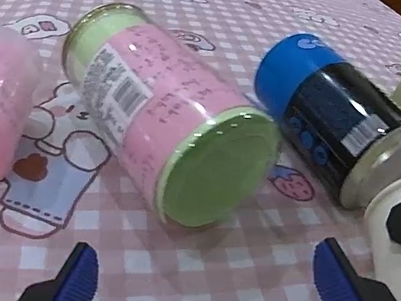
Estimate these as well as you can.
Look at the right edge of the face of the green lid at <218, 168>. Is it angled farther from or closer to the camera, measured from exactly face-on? Farther from the camera.
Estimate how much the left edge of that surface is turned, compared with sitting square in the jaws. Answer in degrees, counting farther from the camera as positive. -35
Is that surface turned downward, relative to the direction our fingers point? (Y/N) Y
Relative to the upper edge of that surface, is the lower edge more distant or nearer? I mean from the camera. More distant.
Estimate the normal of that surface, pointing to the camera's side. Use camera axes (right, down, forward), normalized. x=0.57, y=0.56, z=-0.60
